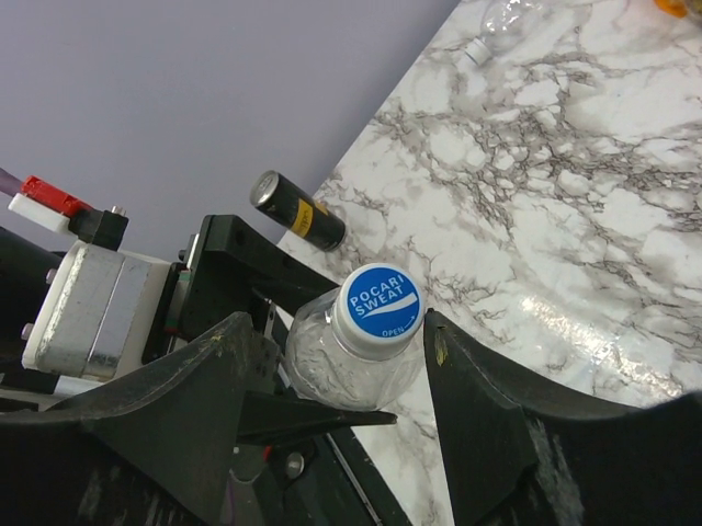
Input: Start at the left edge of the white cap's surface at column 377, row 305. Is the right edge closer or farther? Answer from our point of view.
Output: Farther
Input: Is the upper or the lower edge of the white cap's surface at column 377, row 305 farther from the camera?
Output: Upper
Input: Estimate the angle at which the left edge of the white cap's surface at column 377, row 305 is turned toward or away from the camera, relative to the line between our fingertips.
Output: 5 degrees toward
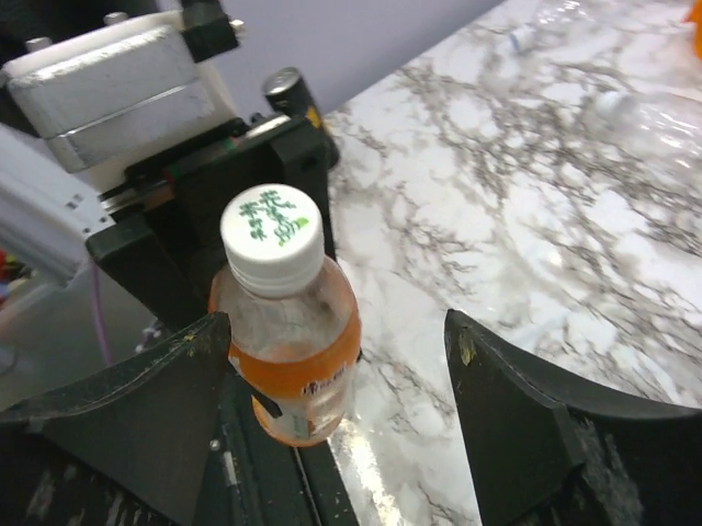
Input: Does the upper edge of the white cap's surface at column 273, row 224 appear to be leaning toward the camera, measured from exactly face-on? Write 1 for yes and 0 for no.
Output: 0
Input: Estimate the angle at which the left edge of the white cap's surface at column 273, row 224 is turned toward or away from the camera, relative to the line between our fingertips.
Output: 3 degrees toward
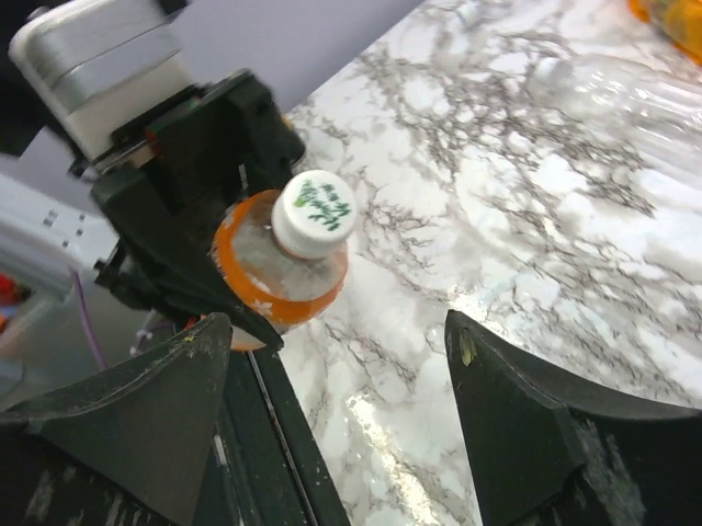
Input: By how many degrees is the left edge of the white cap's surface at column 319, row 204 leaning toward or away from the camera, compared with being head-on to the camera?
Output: 17 degrees toward
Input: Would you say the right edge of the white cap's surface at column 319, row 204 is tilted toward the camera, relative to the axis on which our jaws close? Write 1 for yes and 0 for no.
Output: 0
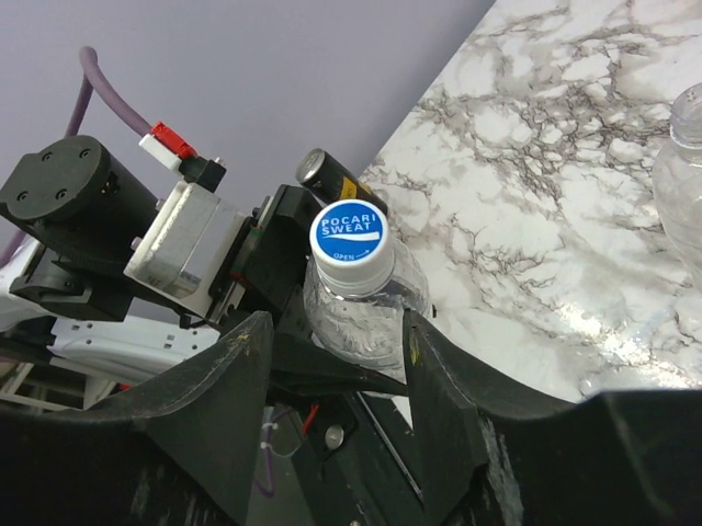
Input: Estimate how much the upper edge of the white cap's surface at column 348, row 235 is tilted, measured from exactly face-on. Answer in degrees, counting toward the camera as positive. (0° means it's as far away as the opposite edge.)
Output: -26
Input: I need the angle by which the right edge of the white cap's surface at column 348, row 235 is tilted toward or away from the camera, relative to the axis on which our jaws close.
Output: 6 degrees toward
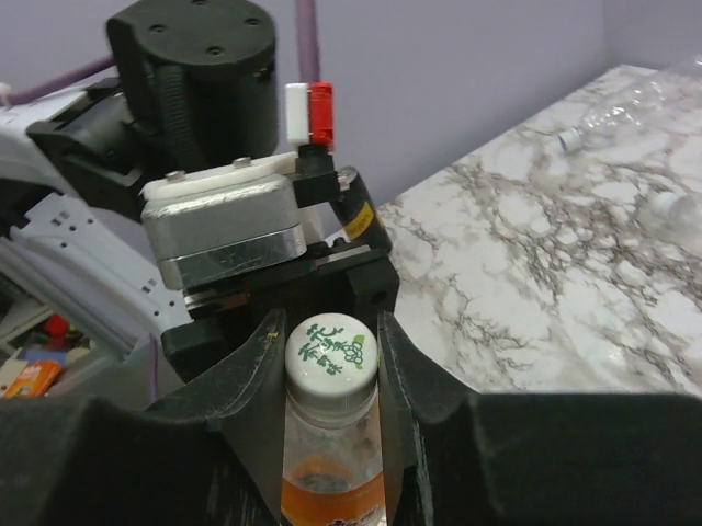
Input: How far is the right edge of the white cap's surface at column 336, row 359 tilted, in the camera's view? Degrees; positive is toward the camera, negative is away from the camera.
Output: 0
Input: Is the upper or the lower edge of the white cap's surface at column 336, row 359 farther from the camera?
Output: Upper
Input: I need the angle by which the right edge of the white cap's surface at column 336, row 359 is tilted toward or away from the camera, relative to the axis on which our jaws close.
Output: 3 degrees away
